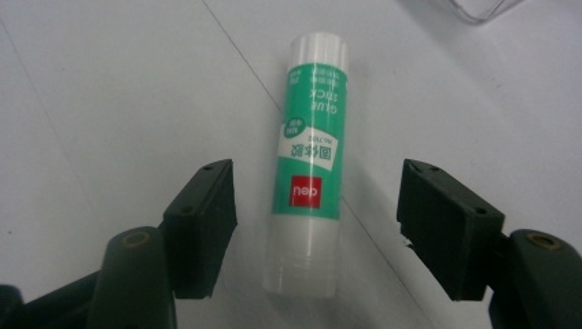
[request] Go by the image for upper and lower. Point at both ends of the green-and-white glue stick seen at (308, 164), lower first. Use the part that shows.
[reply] (299, 295) and (317, 33)
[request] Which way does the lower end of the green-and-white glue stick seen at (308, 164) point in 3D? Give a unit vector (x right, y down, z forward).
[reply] (-0.08, 0.97, -0.21)
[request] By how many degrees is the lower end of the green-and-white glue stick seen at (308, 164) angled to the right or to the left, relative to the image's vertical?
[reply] to the left by 4°
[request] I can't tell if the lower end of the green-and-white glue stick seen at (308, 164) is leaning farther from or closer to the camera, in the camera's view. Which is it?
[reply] closer to the camera
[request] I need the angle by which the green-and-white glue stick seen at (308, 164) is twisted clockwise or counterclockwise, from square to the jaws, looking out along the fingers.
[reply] clockwise by 5°
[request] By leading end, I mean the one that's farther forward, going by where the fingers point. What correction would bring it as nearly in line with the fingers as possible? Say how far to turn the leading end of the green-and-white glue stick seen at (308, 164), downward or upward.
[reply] turn it downward by 60°
